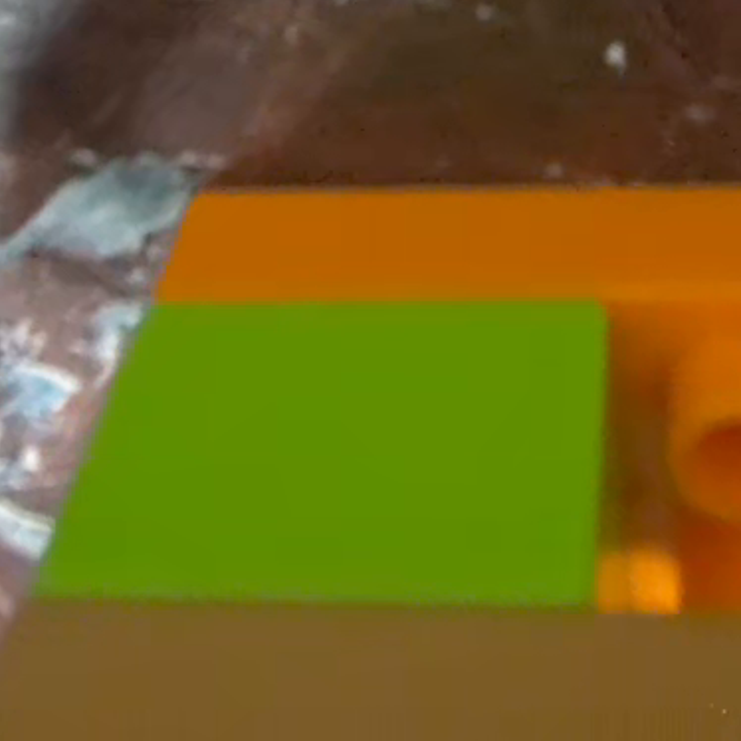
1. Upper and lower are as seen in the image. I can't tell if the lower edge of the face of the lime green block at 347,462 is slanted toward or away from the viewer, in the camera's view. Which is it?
Toward the viewer.
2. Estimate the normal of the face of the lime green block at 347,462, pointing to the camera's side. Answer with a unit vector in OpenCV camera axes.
x=-0.07, y=-0.70, z=-0.71
